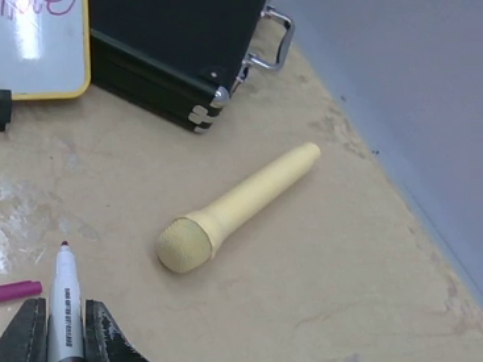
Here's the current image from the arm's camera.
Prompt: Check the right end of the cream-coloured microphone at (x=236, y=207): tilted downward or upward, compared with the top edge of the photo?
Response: Up.

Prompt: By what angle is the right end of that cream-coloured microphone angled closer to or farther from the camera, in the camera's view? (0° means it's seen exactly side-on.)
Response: Farther by 48°.

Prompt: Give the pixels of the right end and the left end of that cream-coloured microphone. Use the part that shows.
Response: (x=317, y=146) and (x=162, y=262)

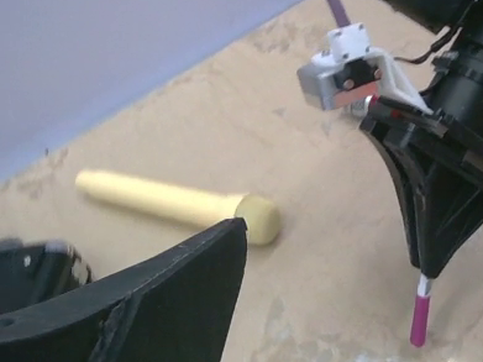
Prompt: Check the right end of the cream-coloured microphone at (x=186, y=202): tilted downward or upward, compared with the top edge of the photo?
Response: Down.

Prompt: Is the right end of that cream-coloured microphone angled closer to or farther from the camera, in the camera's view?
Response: Closer.

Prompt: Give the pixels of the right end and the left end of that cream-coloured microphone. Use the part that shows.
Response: (x=282, y=219) and (x=74, y=183)

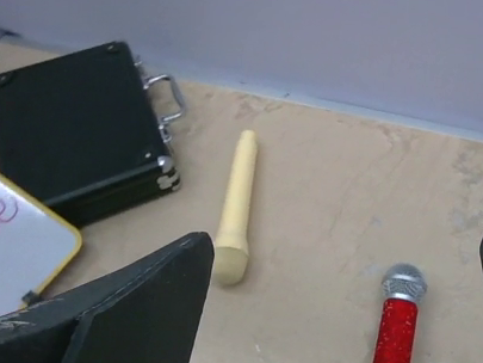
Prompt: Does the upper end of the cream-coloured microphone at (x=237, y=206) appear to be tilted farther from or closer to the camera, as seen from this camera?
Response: Farther.

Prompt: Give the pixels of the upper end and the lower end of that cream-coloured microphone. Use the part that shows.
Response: (x=249, y=130) and (x=225, y=285)

